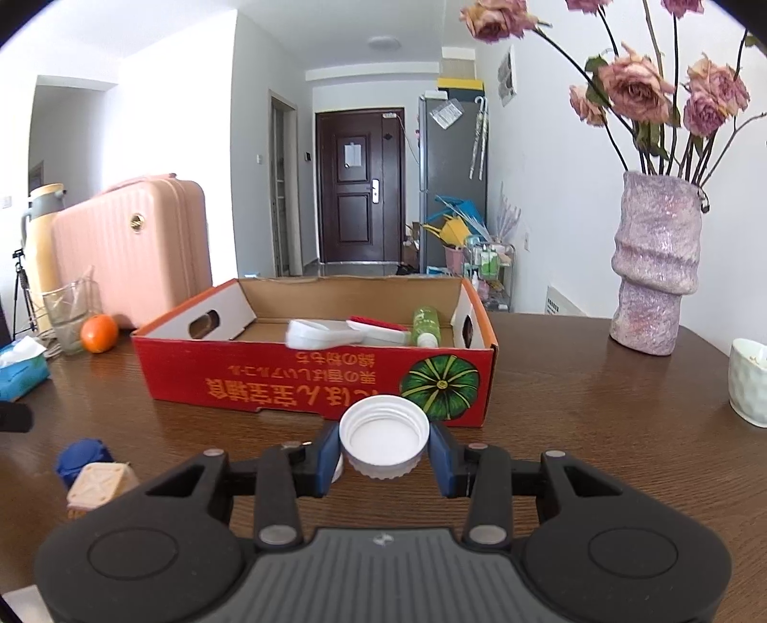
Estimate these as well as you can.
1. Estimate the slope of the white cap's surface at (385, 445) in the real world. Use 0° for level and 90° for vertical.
9°
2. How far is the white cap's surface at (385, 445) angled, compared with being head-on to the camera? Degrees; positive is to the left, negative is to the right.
-2
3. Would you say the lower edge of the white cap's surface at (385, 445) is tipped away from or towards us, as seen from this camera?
towards
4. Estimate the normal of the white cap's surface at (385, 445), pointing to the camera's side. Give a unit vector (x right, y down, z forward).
[0.03, -0.89, -0.46]
